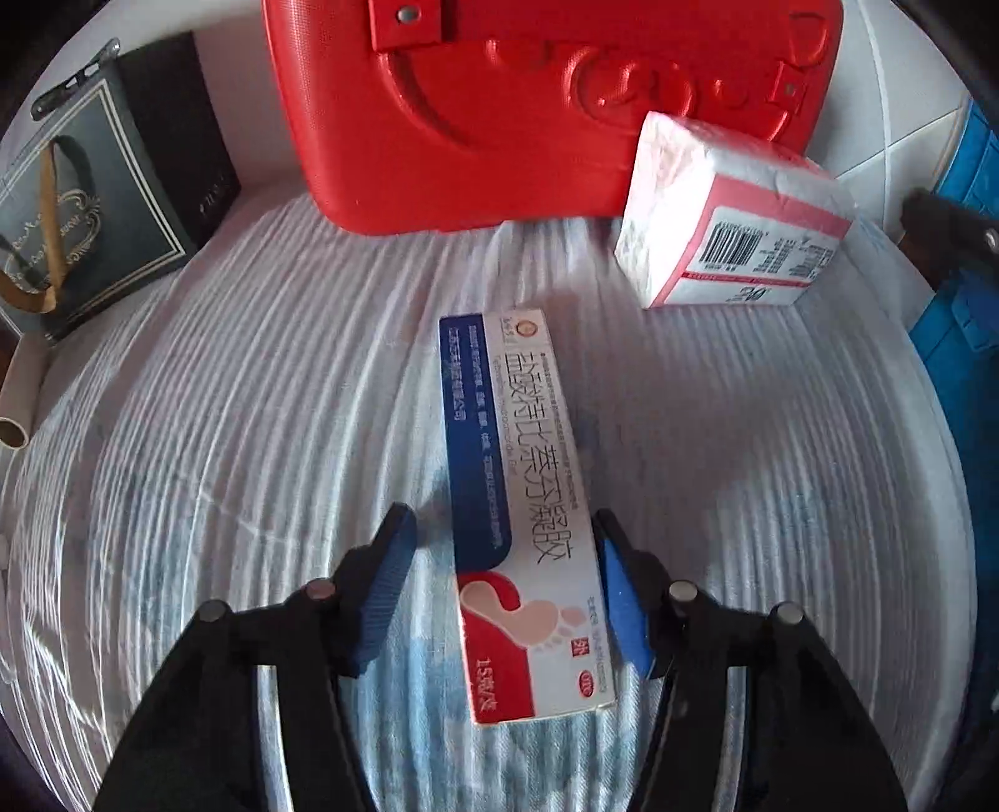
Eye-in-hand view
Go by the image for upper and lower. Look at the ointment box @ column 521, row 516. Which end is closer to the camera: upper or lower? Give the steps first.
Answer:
Ends: upper column 495, row 309; lower column 544, row 720
Axis, lower to upper (right, down, forward): x=-0.10, y=-0.86, z=0.50
Result: Lower.
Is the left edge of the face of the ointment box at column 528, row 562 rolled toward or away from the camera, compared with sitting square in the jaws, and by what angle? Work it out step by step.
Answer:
Normal (right, down, forward): x=0.04, y=-0.50, z=-0.86
Line between the fingertips: x=1.00, y=0.01, z=0.02
Result: Toward by 1 degree.
